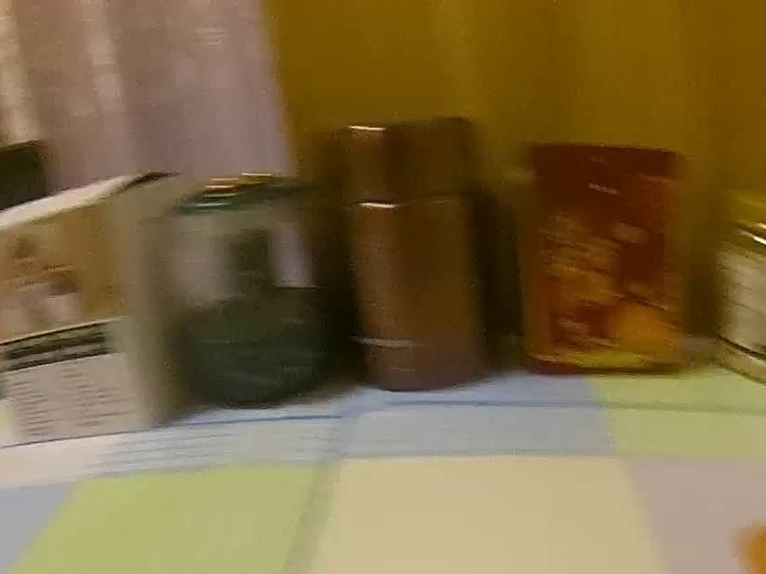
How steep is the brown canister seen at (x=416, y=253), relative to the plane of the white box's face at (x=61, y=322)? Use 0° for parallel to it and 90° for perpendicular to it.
4 degrees.
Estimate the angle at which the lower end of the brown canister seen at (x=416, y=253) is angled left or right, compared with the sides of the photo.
6 degrees right.
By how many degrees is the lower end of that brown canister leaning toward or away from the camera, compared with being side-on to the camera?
6 degrees away.
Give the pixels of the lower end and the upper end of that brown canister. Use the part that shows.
(x=430, y=388) and (x=401, y=121)
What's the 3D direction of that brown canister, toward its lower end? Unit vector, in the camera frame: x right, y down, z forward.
x=0.11, y=0.98, z=0.15
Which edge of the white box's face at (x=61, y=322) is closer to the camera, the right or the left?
Right.
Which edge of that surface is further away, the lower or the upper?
Lower.
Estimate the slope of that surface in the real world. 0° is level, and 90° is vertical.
89 degrees.
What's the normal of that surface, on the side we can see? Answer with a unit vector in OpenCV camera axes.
x=-0.13, y=0.24, z=-0.96
